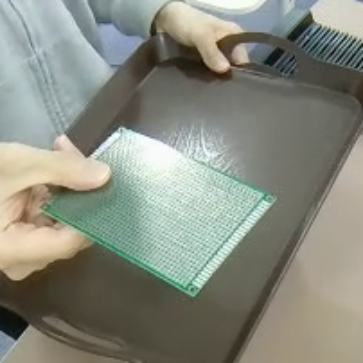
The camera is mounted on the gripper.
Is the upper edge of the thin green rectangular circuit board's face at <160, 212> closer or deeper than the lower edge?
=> Deeper
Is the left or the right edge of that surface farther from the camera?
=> Left
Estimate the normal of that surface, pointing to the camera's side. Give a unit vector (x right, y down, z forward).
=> (-0.16, -0.62, -0.77)
